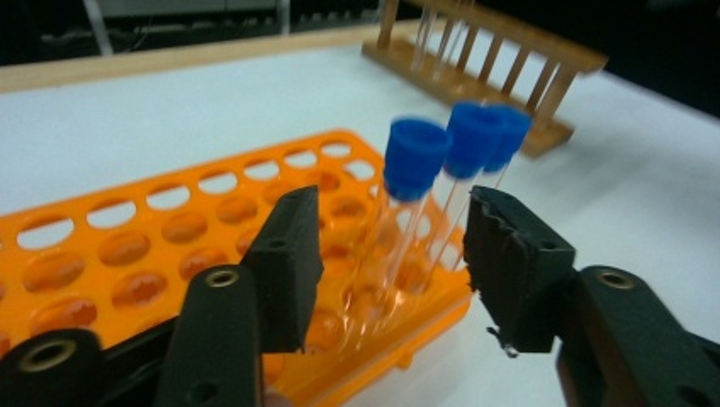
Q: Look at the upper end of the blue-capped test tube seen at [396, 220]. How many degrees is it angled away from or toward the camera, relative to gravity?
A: Toward by 3°
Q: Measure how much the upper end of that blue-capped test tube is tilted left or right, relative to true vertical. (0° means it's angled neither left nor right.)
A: 0°
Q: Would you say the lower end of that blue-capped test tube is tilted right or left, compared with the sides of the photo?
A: Left
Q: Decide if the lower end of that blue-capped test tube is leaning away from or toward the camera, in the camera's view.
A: Away
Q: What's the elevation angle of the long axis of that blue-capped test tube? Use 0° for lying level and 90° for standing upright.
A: 87°
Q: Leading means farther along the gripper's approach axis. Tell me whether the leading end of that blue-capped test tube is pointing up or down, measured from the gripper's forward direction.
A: Down
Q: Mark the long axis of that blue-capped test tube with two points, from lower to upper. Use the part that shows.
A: [368, 322] and [425, 120]
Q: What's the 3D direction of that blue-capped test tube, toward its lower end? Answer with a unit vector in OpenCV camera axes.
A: (-0.12, 0.69, 0.71)
